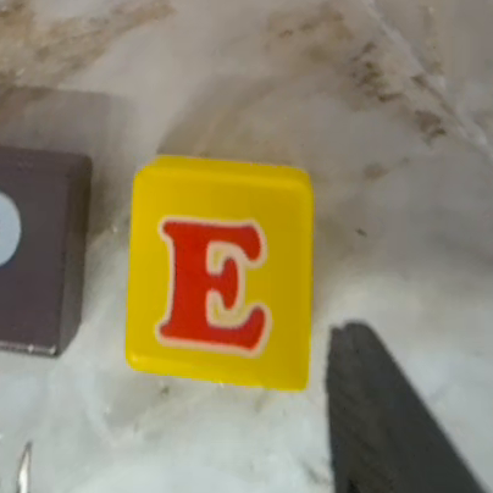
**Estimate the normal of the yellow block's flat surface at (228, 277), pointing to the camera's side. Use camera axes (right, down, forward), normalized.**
x=-0.06, y=0.20, z=-0.98

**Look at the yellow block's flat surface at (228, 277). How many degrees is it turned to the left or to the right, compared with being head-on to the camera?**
Left by 5°

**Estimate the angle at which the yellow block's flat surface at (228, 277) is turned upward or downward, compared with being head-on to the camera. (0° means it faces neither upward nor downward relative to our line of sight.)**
Down by 13°

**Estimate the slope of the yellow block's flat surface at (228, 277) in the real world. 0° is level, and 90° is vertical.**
0°

